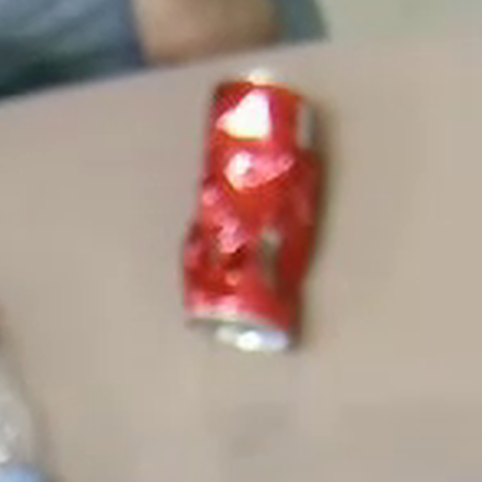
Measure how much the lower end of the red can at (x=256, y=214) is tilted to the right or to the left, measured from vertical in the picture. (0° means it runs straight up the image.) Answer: 8° to the left.
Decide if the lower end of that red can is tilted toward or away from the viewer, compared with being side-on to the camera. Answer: Toward the viewer.
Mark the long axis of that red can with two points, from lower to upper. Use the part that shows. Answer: (x=234, y=346) and (x=272, y=82)
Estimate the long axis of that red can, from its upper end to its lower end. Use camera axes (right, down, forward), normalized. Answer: (-0.20, 0.95, -0.24)
